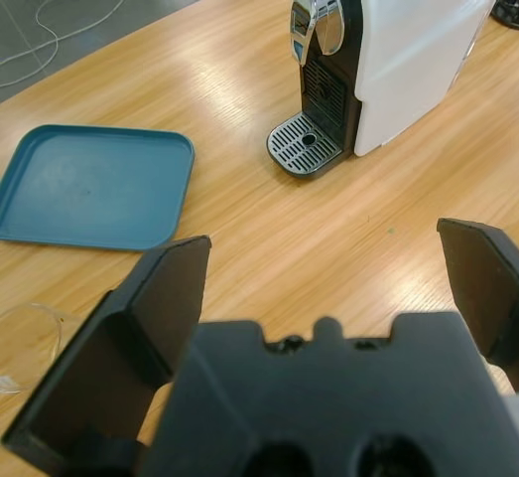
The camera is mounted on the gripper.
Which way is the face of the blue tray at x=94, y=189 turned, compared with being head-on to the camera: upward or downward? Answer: upward
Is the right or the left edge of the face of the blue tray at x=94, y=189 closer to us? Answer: the right edge
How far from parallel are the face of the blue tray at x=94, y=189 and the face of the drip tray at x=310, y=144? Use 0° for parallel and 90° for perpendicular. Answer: 0°
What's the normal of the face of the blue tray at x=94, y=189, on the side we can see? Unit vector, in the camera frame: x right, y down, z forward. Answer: x=-0.16, y=-0.38, z=-0.91
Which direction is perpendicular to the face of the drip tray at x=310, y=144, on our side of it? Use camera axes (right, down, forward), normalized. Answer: x=-0.16, y=-0.38, z=-0.91
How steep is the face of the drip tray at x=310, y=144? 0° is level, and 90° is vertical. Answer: 0°
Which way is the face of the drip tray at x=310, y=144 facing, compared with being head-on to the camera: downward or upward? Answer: upward
